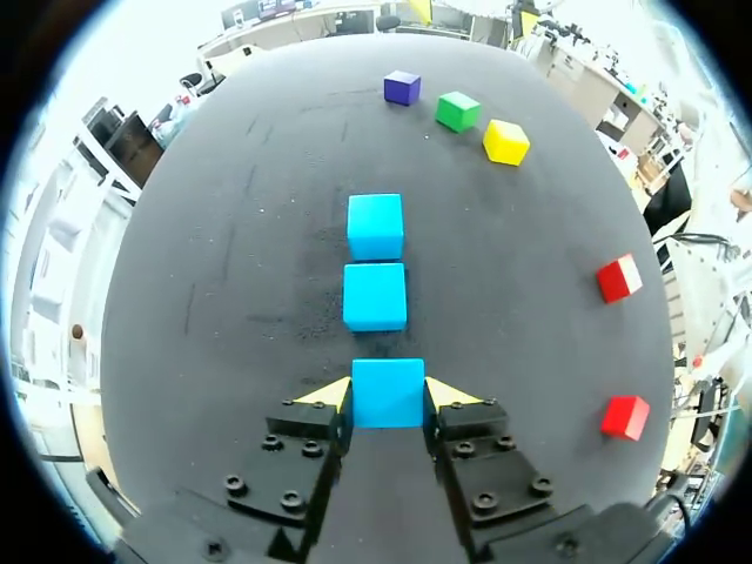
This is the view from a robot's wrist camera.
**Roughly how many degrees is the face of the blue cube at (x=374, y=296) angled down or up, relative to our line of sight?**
up by 16 degrees

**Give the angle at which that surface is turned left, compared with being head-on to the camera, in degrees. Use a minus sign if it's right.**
2

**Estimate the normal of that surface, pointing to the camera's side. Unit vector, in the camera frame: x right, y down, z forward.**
[-0.02, -0.33, -0.94]

